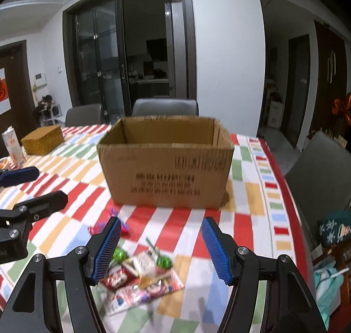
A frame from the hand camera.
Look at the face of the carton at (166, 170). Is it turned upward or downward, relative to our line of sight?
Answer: Downward
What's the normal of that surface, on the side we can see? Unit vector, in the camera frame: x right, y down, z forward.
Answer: (-0.05, 0.60, -0.80)
